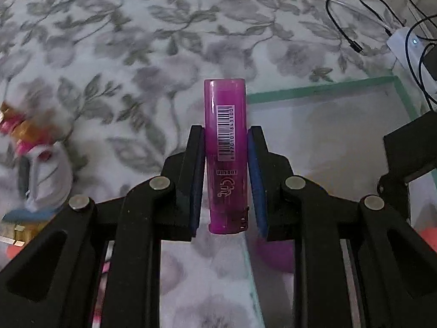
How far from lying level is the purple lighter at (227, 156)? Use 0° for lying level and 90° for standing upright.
31°
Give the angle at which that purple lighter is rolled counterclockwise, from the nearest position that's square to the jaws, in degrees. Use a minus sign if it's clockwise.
3
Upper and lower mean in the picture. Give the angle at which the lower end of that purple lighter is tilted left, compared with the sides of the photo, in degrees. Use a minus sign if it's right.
-2
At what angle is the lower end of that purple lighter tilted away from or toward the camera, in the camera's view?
15° away
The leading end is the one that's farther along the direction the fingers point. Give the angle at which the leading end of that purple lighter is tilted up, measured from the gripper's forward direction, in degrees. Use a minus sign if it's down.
69
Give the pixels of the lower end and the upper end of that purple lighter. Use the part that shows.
(230, 233) and (224, 79)
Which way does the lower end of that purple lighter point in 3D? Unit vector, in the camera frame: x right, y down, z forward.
x=0.04, y=0.96, z=0.27
